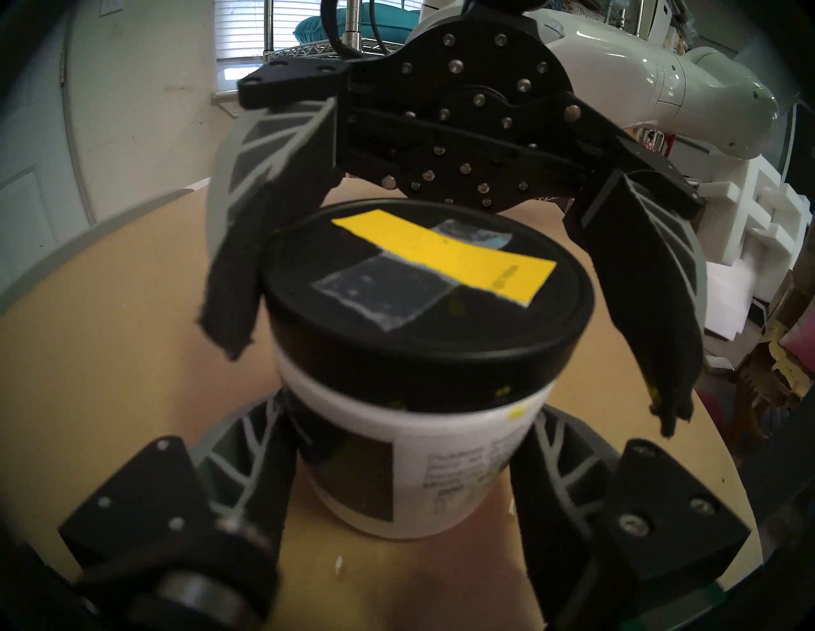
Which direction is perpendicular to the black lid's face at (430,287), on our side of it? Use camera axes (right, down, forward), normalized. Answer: (0.08, -0.74, -0.67)
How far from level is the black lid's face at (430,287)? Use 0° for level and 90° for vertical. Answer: 4°
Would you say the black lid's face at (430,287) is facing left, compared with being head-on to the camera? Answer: nope
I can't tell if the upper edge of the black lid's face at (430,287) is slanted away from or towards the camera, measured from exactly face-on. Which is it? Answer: away
